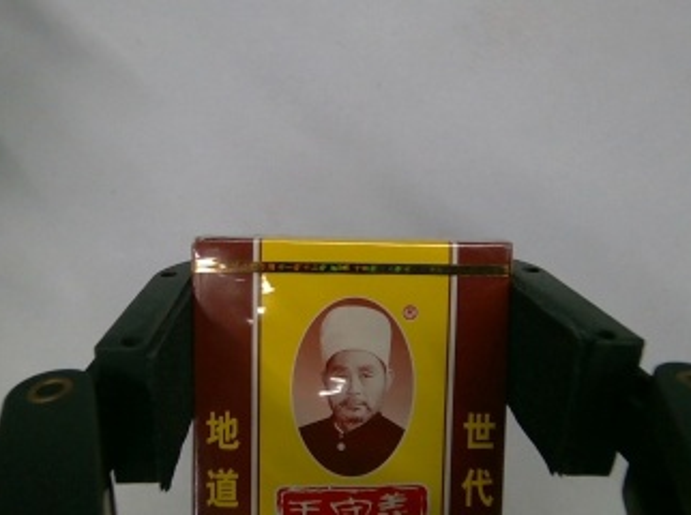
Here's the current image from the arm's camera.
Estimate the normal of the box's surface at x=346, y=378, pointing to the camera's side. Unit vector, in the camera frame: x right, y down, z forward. [0.10, 0.00, -1.00]
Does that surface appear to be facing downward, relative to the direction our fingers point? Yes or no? No
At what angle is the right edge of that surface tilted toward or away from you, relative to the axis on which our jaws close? 0°
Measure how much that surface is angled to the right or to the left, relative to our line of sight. 6° to the right
